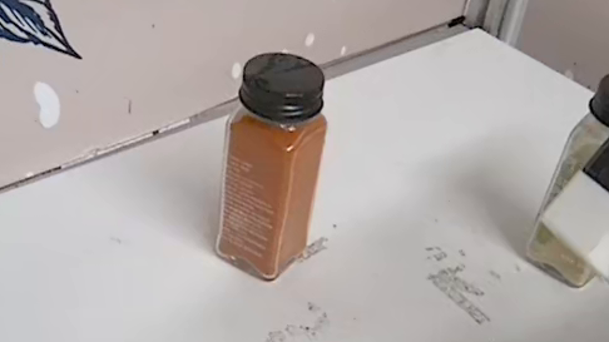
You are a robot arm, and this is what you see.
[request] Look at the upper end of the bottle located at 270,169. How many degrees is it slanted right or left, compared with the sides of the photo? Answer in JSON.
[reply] {"direction": "right", "degrees": 7}
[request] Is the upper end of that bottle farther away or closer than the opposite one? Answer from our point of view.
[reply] closer
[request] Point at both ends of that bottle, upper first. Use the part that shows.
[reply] 285,53 and 256,277
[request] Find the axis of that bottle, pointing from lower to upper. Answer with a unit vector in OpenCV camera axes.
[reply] x=0.14, y=-0.87, z=-0.48
